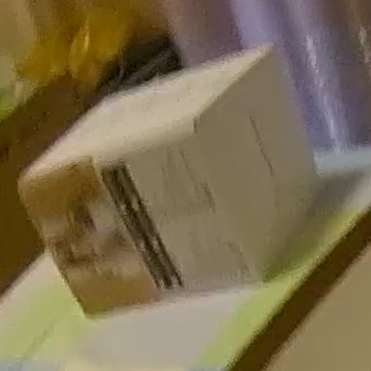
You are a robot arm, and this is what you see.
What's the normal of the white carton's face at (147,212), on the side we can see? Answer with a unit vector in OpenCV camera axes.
(-0.45, 0.49, -0.75)
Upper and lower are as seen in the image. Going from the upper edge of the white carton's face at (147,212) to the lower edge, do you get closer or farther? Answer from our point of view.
farther
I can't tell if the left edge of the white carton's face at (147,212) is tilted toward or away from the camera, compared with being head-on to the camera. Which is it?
away
